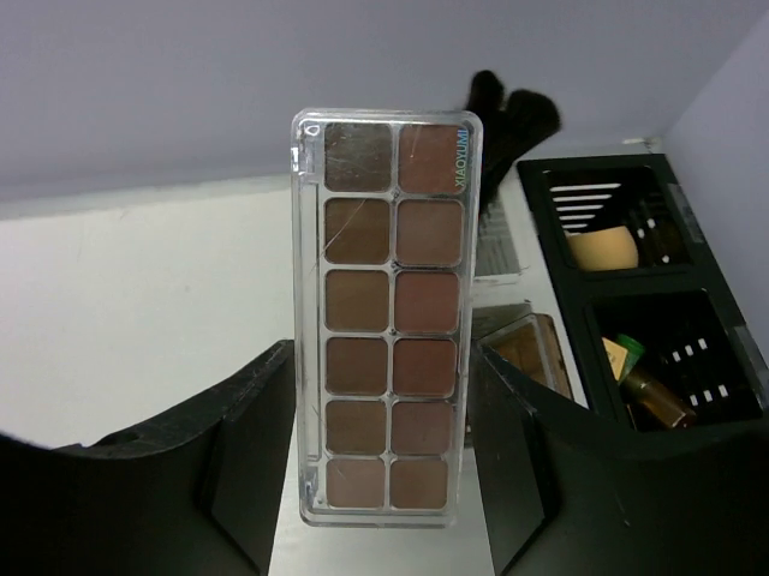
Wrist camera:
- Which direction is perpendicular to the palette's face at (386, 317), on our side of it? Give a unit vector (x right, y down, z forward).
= (0.04, 0.22, -0.97)
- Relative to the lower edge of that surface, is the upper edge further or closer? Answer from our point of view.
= Closer
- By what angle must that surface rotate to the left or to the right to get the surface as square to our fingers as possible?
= Turn it 3° left
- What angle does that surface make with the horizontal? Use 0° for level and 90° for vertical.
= 39°
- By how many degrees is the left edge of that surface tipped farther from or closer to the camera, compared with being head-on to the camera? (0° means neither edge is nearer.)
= 2° closer
